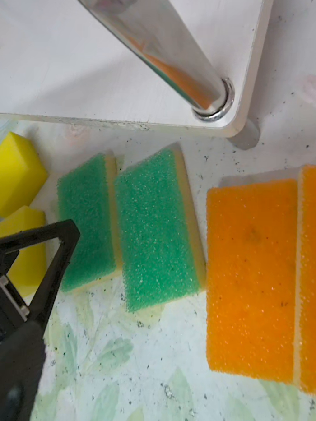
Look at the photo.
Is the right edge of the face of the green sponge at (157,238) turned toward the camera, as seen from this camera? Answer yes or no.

Yes.

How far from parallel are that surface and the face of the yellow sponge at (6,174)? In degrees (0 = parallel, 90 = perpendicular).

2 deg.

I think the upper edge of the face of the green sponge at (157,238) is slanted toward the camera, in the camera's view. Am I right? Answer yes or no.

No.

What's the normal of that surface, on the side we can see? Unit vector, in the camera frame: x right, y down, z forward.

(-0.60, -0.18, -0.78)

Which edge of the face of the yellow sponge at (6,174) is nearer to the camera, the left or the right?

The right edge.

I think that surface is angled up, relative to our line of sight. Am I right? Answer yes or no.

Yes.

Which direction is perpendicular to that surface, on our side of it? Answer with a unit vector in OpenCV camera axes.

(-0.58, -0.16, -0.80)

